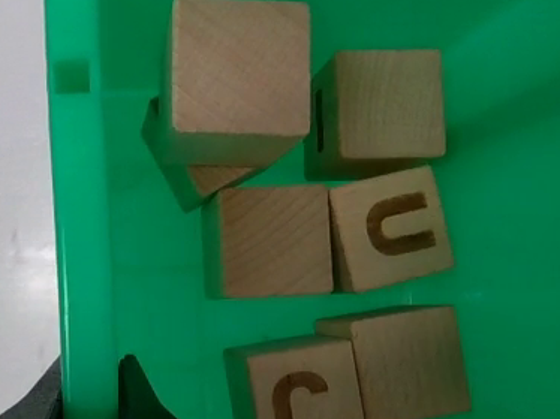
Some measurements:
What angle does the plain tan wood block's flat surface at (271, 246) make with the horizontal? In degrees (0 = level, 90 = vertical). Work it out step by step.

Normal (right, down, forward): [0.28, -0.13, -0.95]
Up: [0.00, -0.12, -0.99]
Result: 16 deg

